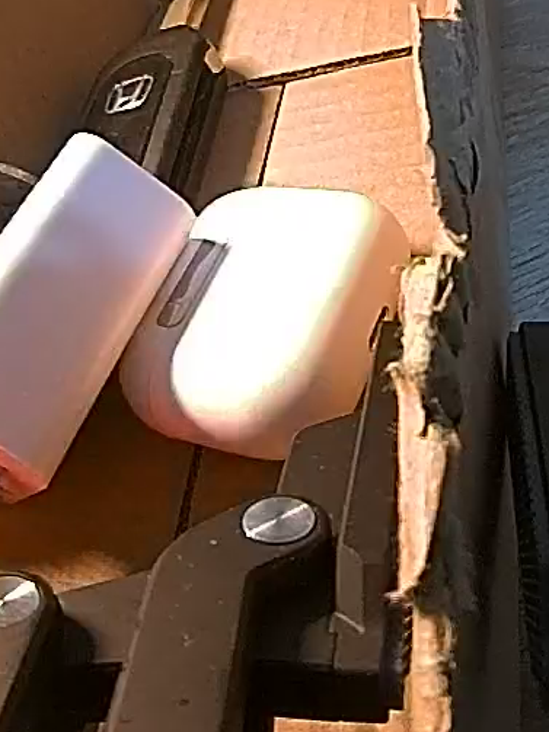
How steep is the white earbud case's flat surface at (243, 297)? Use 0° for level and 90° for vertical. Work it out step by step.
Normal (right, down, forward): x=-0.32, y=-0.50, z=-0.80
Up: x=-0.35, y=-0.54, z=-0.76
Result: 4°
